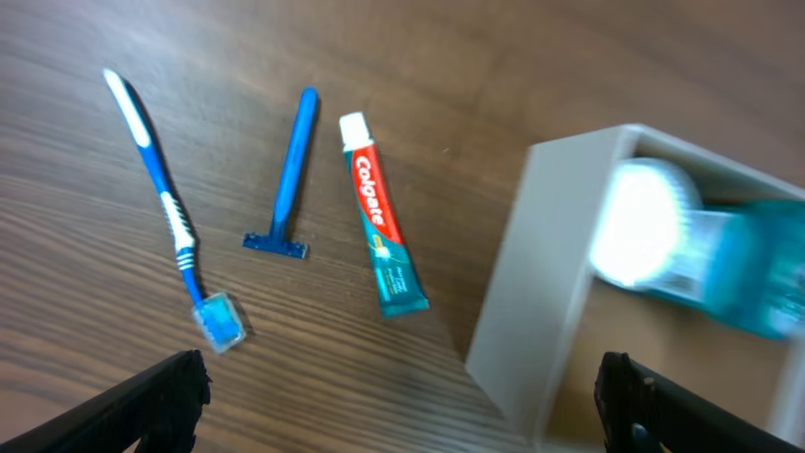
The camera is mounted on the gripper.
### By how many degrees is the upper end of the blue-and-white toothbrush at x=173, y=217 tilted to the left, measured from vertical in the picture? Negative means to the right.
21

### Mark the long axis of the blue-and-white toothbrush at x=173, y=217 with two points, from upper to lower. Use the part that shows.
x=117, y=67 and x=224, y=351

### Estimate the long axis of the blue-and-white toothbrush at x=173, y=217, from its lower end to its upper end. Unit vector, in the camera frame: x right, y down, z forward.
x=-0.29, y=-0.95, z=-0.12

